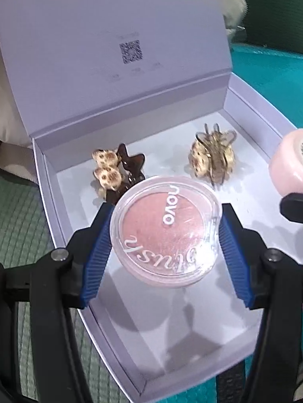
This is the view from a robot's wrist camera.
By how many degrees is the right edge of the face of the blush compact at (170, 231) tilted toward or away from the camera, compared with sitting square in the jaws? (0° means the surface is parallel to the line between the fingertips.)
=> 4 degrees away
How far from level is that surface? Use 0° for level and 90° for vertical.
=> 4 degrees
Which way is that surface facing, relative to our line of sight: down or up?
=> Up
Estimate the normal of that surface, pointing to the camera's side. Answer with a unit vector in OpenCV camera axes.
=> (0.02, -0.43, -0.90)
